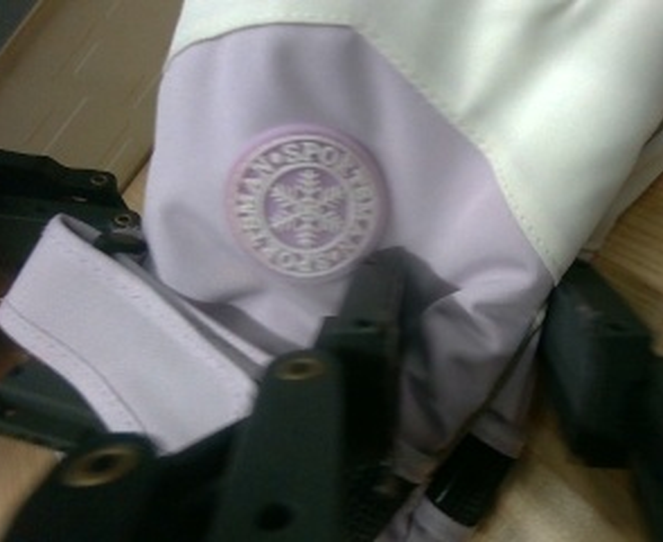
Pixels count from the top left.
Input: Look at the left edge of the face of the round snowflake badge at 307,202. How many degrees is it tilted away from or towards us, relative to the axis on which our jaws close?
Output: 6° towards.
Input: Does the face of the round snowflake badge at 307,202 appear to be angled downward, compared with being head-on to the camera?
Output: Yes.
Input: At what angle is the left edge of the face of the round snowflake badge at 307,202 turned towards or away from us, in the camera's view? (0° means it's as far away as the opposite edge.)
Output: 6° away.
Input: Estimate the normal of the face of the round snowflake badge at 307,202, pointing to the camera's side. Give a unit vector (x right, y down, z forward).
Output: x=-0.06, y=0.28, z=-0.96
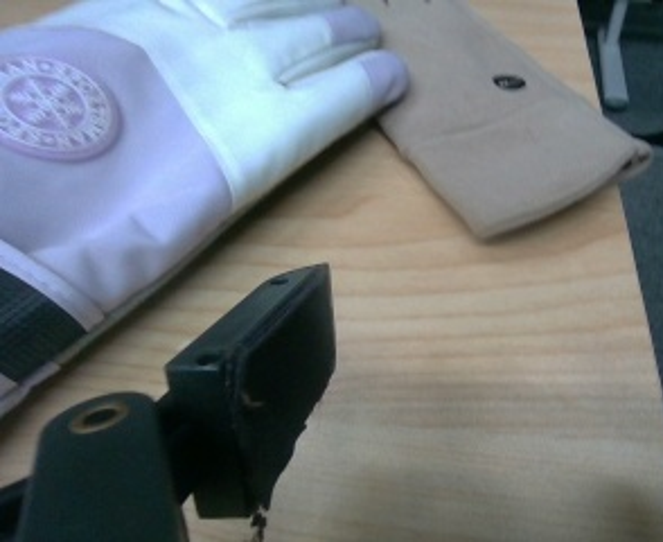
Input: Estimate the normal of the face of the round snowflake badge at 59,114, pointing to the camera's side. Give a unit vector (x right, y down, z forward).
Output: x=0.29, y=-0.41, z=-0.86
